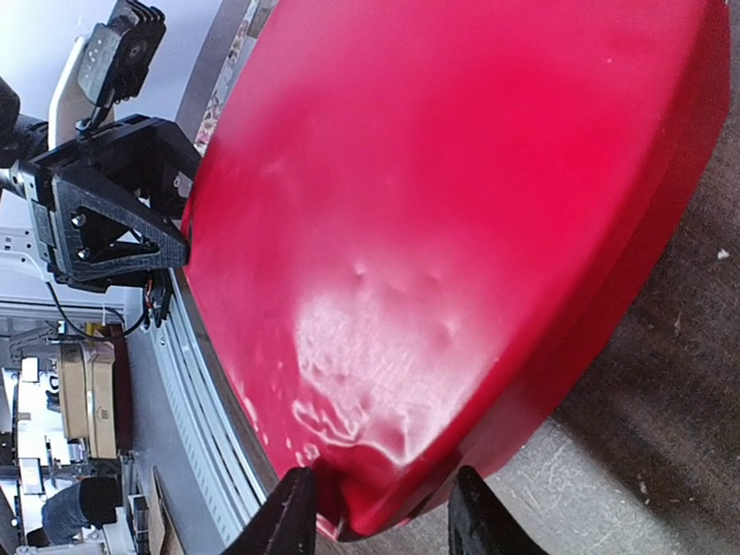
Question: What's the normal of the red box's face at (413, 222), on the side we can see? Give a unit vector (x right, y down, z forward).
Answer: [-0.70, -0.11, -0.71]

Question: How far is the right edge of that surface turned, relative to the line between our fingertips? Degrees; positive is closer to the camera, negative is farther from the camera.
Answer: 43

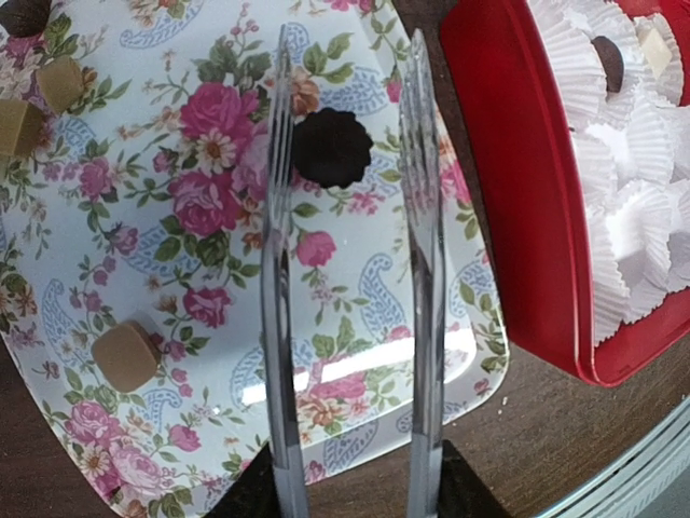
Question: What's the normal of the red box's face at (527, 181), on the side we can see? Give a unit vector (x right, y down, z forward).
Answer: [-0.95, 0.27, -0.18]

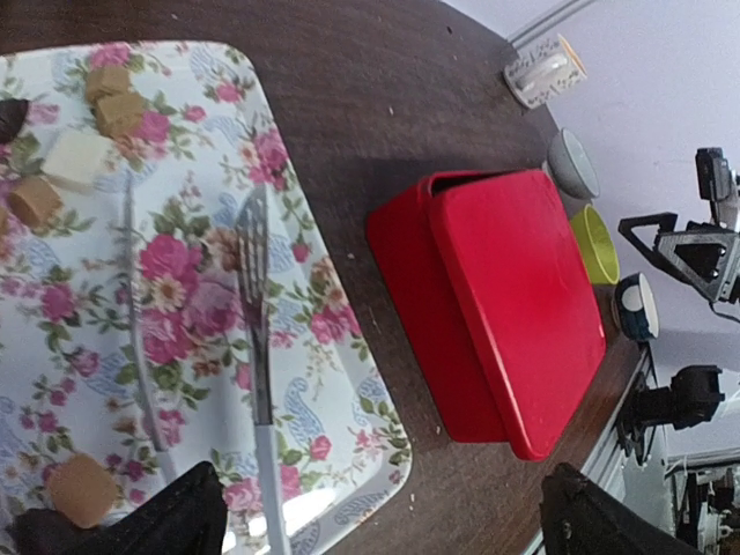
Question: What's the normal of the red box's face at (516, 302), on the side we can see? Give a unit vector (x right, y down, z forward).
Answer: [0.60, -0.23, -0.77]

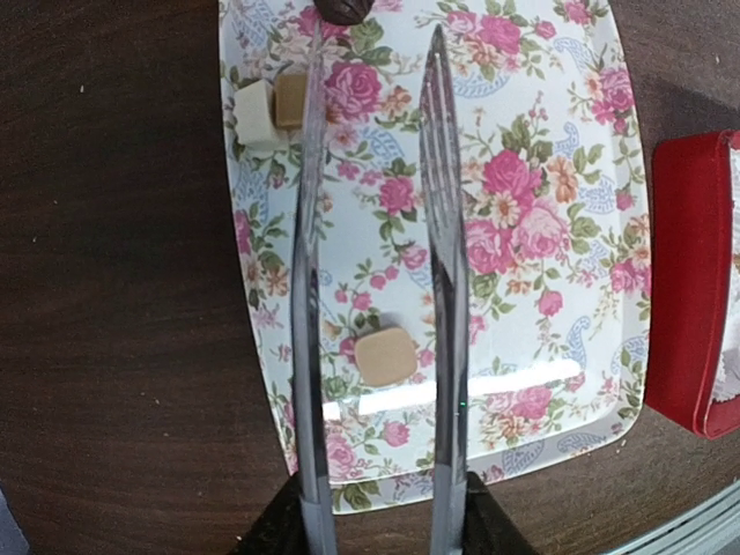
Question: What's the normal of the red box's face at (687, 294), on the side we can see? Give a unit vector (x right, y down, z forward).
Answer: [-0.99, 0.05, -0.12]

